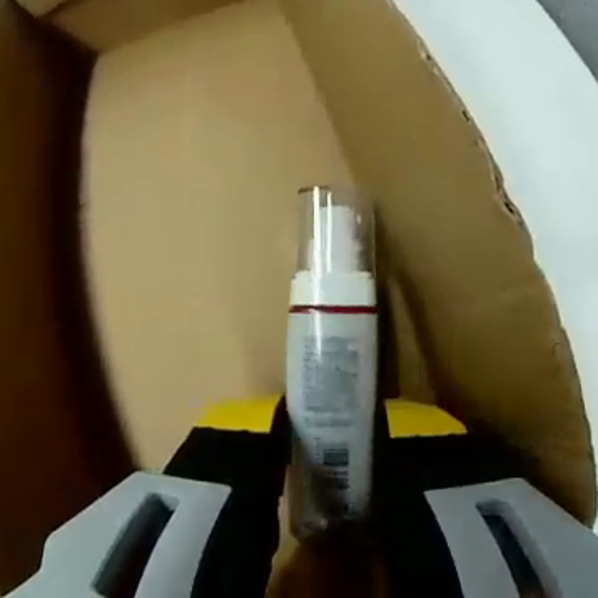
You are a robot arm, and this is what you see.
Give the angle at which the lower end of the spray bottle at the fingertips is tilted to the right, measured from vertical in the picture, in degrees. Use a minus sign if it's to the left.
-1
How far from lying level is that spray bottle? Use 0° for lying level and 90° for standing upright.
7°
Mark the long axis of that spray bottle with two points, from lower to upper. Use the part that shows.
[329, 538] and [335, 188]
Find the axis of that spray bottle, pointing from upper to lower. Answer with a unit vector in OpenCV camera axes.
x=-0.04, y=0.98, z=-0.21
